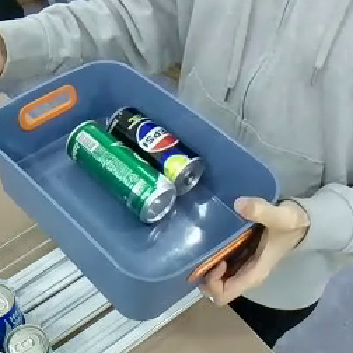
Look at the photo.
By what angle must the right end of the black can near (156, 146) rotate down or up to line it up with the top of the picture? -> Turn it 37° up.
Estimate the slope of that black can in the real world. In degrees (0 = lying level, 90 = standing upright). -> 3°.
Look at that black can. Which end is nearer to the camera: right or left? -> Right.
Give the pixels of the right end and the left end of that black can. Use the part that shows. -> (199, 180) and (113, 114)
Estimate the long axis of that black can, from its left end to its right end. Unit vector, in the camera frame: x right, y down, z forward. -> x=0.72, y=0.58, z=-0.39
